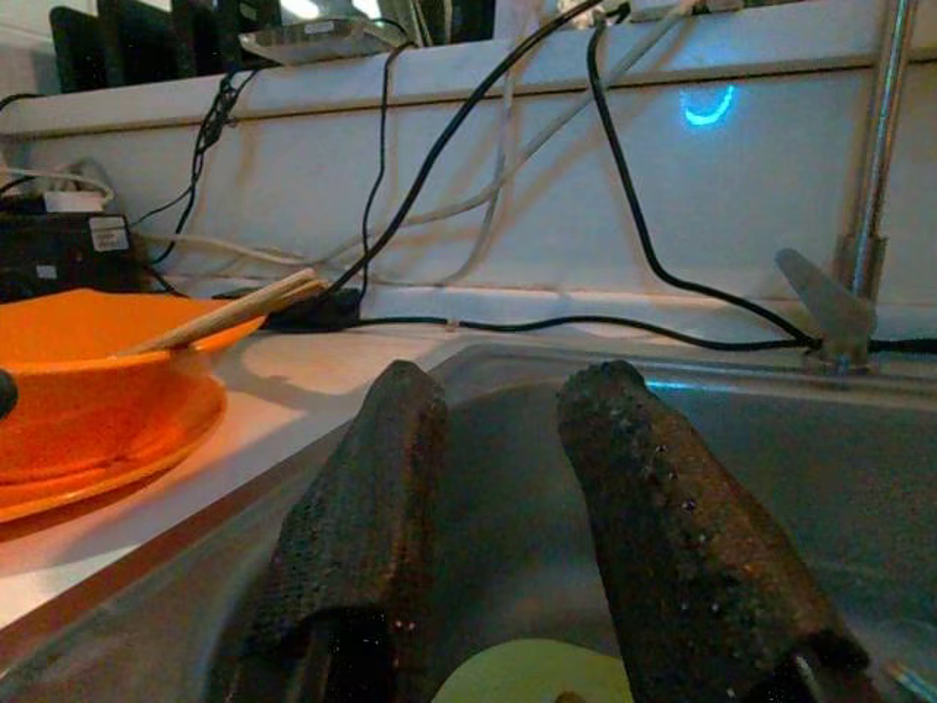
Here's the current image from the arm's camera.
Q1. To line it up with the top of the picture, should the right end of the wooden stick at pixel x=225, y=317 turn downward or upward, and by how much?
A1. turn it 23 degrees down

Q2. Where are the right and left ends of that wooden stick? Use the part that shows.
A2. x=320, y=277 and x=119, y=361

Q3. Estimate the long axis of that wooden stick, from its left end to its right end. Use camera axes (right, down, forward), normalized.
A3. x=0.92, y=-0.40, z=0.07

